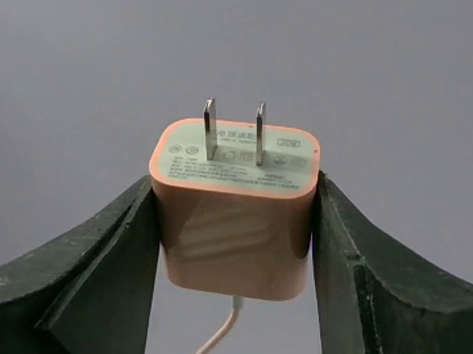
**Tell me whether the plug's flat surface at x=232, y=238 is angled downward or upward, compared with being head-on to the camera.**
Down.

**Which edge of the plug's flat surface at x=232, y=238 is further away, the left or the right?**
Left.

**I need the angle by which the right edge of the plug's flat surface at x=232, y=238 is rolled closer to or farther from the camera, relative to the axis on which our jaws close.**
Closer by 8 degrees.

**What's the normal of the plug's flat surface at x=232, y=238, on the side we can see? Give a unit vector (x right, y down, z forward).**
(-0.18, 0.63, -0.76)

